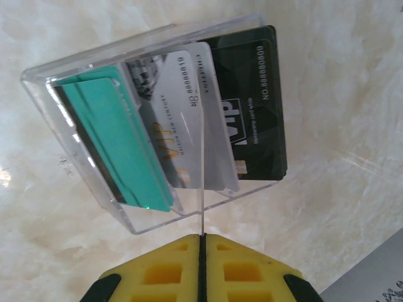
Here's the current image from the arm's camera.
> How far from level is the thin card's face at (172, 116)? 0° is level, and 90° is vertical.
42°
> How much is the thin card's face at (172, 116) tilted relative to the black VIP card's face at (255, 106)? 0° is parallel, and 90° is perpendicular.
1°
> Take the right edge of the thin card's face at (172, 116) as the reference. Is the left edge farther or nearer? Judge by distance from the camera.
farther
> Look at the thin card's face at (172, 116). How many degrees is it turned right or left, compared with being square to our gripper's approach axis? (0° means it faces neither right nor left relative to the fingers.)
left by 17°
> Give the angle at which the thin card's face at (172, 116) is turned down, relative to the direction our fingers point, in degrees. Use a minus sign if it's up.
11
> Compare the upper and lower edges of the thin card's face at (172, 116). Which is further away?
lower
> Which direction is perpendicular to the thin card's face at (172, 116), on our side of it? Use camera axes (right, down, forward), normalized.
[-0.28, 0.57, -0.77]
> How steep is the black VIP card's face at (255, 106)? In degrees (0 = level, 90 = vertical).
43°
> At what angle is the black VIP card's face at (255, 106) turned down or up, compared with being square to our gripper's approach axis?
down by 11°
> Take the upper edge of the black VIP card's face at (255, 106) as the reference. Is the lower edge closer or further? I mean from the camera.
further
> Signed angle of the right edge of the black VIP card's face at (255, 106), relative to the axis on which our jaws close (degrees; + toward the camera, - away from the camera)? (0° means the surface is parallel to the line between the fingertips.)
18
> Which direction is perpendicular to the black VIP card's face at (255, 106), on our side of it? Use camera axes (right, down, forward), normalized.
[-0.30, 0.56, -0.77]
